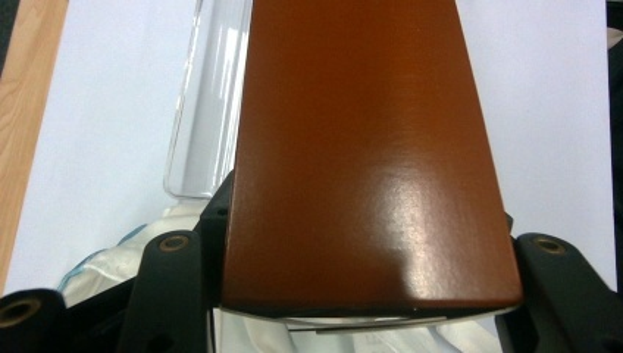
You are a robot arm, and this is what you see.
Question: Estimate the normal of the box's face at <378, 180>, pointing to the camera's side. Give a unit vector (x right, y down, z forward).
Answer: x=-0.02, y=-0.32, z=-0.95

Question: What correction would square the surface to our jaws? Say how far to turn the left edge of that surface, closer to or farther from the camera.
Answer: Turn it 1° closer to the camera

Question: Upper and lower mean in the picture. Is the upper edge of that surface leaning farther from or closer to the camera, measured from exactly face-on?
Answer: Farther

